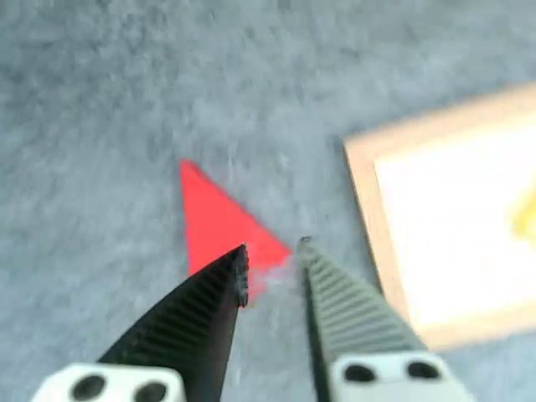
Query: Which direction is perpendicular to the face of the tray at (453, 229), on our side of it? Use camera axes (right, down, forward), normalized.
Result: (-0.02, 0.45, -0.89)
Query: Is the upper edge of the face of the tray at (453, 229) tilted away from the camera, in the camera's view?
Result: no
